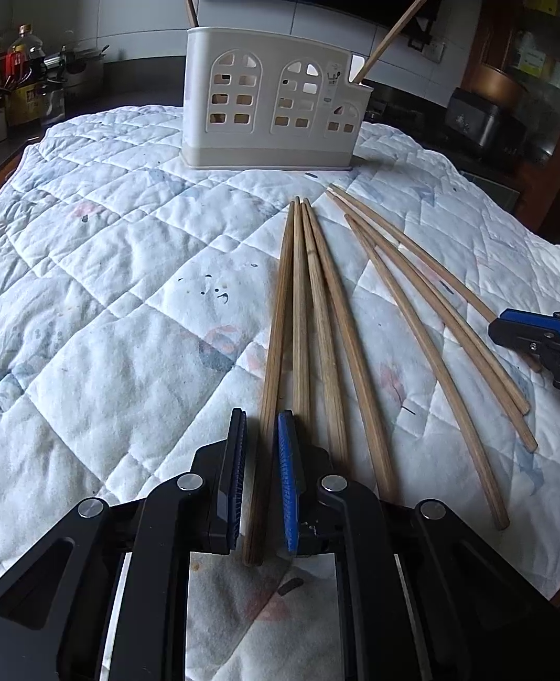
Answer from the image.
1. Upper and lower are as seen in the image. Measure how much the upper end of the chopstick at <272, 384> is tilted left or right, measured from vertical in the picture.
right by 7 deg
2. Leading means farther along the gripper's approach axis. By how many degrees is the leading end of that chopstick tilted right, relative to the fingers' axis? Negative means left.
8
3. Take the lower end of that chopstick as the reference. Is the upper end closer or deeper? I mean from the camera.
deeper
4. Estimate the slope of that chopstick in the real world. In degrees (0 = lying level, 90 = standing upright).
1 deg
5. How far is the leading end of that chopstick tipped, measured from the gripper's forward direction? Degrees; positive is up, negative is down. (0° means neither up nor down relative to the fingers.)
36
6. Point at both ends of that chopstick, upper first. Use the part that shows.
<291, 200> and <249, 565>
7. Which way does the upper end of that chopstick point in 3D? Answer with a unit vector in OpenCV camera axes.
[0.08, -0.78, 0.62]
